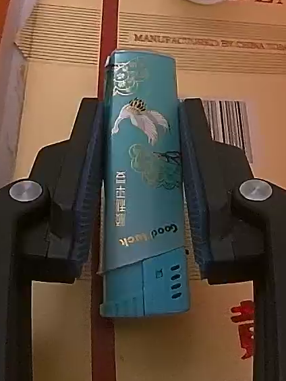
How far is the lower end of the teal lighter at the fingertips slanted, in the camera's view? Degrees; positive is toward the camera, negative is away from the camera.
7
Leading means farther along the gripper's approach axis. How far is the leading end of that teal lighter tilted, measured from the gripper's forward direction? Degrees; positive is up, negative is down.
43
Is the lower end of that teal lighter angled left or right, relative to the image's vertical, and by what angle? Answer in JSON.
{"direction": "right", "degrees": 1}
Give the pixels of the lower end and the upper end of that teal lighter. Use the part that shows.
144,319 and 140,49
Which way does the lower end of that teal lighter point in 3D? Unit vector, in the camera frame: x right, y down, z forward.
[0.01, 1.00, -0.09]
